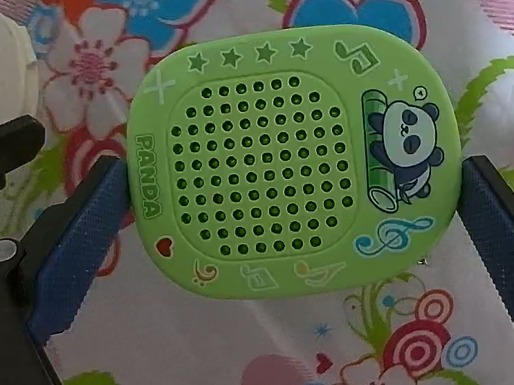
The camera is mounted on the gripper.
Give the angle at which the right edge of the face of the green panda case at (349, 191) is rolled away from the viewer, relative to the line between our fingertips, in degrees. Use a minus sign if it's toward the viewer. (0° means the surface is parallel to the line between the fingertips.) -2
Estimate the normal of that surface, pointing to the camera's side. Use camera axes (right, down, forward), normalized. (-0.12, 0.09, -0.99)
